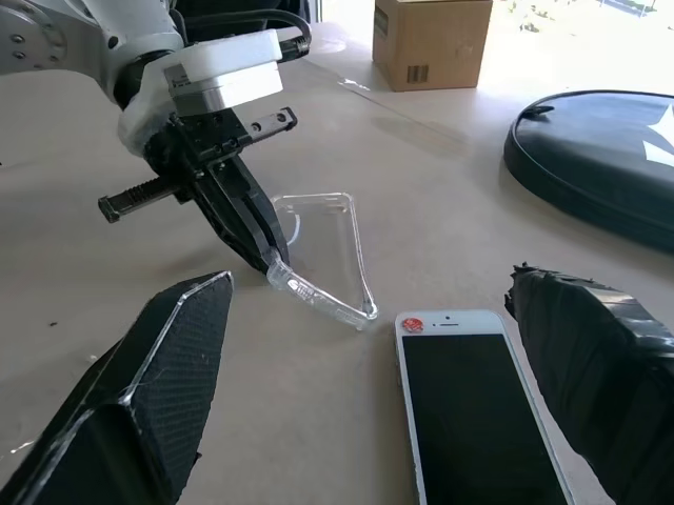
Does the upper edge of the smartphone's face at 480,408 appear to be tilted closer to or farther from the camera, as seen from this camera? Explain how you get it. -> Normal (right, down, forward): x=-0.01, y=-0.77, z=-0.63
Result: farther from the camera
